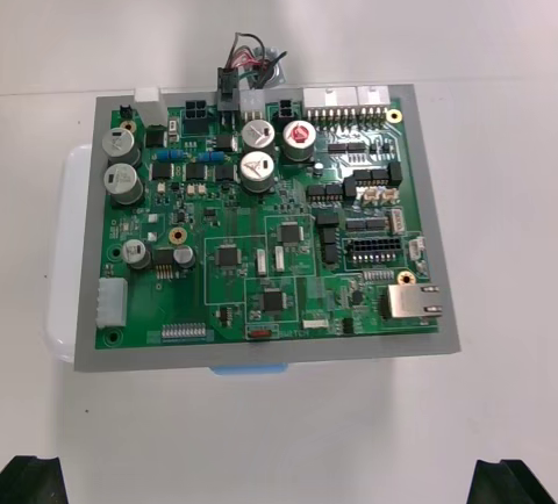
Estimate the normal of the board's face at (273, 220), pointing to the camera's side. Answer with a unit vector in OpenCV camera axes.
[0.01, -0.30, -0.95]
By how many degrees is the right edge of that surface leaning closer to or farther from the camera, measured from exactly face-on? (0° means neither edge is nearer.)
0°
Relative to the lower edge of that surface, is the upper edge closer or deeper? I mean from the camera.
deeper
